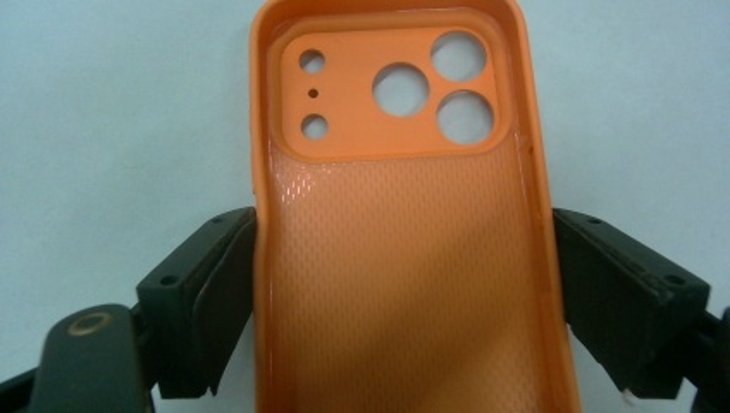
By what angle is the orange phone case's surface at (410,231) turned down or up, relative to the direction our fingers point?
Up by 28°.

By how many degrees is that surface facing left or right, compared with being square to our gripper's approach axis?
Right by 1°.

